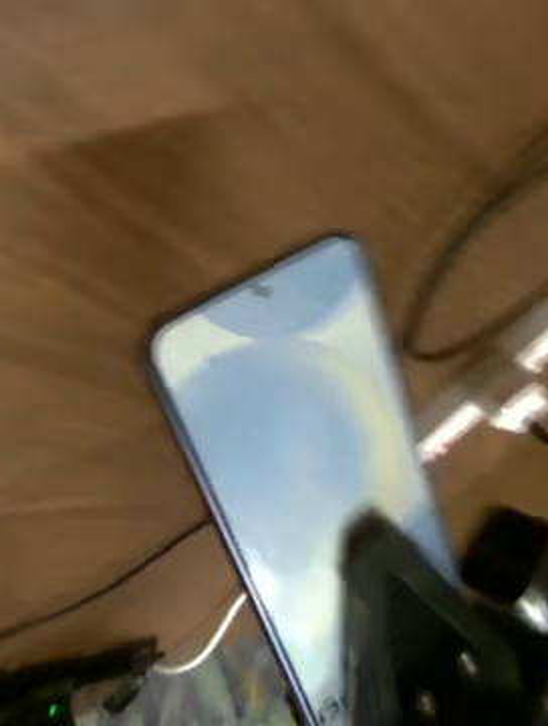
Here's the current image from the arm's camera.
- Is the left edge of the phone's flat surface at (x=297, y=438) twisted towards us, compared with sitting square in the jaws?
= Yes
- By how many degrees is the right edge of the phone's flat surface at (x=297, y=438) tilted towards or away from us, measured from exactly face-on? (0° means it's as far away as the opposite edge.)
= Away by 32°
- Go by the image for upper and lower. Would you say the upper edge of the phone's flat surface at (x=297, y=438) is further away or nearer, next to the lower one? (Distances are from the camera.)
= Nearer
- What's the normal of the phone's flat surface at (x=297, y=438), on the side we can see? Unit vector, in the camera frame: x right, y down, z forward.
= x=0.49, y=0.15, z=-0.86
